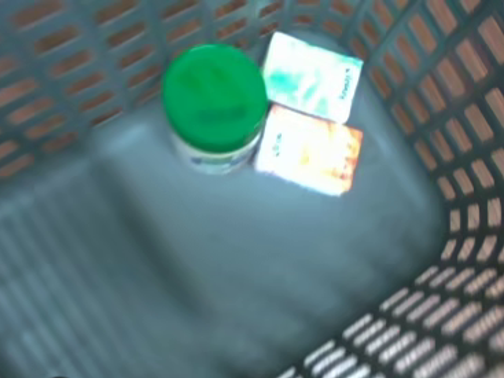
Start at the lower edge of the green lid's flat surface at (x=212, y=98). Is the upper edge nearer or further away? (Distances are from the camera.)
Further away.
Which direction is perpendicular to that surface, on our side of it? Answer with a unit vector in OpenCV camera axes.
[0.08, -0.18, -0.98]
